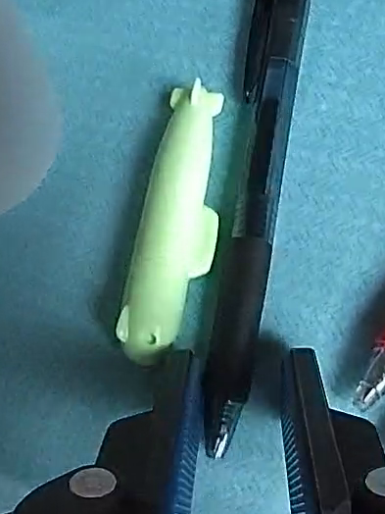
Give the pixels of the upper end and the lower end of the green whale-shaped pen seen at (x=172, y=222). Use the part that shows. (x=203, y=81) and (x=144, y=364)
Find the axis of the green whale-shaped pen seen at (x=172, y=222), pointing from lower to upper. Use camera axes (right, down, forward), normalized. x=0.18, y=-0.94, z=0.30
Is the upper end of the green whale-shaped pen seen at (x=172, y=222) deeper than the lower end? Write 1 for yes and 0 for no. 1
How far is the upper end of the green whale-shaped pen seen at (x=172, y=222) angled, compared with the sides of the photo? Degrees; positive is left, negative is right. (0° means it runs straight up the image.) -12
